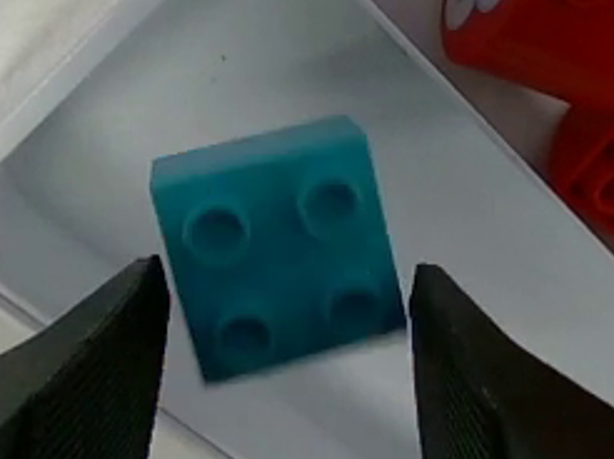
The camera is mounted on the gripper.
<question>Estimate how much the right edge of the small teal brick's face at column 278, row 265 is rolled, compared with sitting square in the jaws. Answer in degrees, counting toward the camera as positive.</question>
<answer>-6</answer>
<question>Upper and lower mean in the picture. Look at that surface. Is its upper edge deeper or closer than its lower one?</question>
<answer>closer</answer>
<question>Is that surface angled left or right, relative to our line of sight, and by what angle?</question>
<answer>right by 3°</answer>
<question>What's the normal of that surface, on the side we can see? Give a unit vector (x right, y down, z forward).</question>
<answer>[0.08, 0.24, -0.97]</answer>
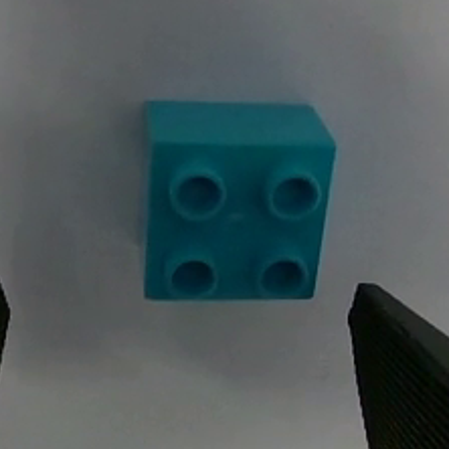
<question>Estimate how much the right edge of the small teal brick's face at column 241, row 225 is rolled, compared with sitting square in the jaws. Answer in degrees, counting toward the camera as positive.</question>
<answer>-7</answer>
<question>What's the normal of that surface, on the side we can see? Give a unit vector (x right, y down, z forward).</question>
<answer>[0.13, 0.45, -0.88]</answer>
